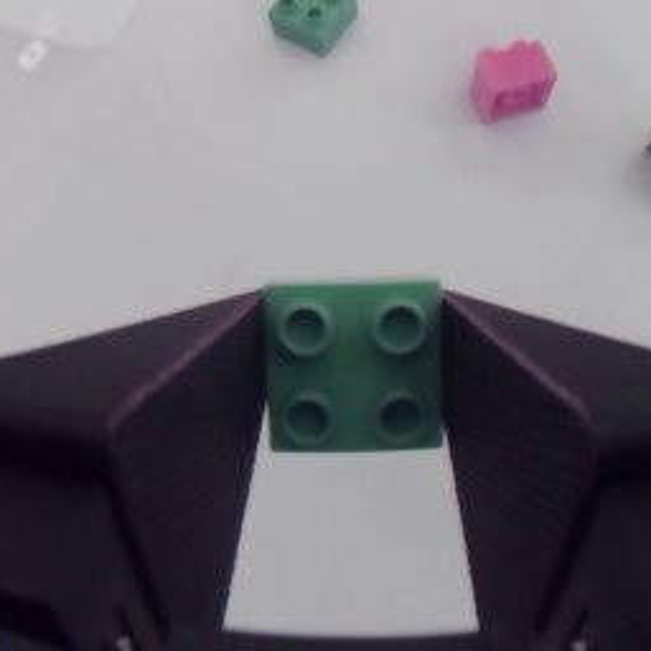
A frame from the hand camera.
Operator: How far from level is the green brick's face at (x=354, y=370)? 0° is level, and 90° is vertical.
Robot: 14°.
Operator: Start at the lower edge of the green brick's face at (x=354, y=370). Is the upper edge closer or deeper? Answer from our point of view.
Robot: Closer.
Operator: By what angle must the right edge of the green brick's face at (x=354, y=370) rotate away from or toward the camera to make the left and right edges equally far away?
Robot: Turn it away from the camera by 1°.
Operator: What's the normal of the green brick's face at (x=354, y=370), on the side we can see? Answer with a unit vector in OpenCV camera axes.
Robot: (-0.07, 0.13, -0.99)
